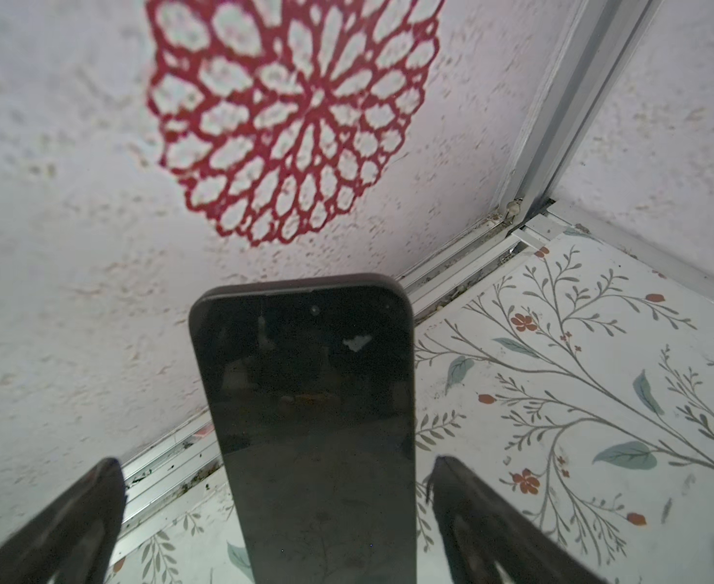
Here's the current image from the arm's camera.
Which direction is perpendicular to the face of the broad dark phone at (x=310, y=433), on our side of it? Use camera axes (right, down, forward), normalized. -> x=0.04, y=0.37, z=-0.93
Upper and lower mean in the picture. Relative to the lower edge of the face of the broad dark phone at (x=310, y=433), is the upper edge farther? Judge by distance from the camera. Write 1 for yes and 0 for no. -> 0
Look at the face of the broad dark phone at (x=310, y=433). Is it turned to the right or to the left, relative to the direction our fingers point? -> To the left.
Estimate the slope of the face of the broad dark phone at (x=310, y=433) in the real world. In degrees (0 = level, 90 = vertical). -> 57 degrees.
